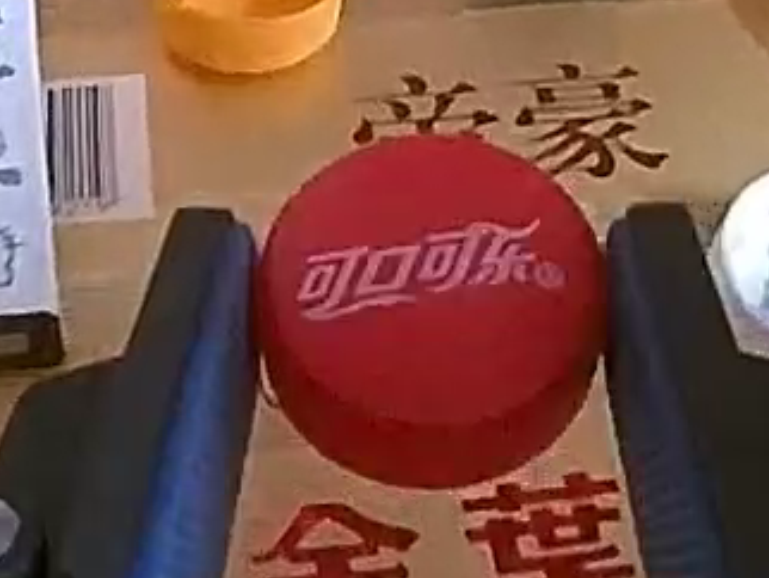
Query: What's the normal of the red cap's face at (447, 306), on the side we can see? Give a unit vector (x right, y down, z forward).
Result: (-0.02, -0.45, -0.89)
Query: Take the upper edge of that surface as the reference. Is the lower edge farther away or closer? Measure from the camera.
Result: Closer
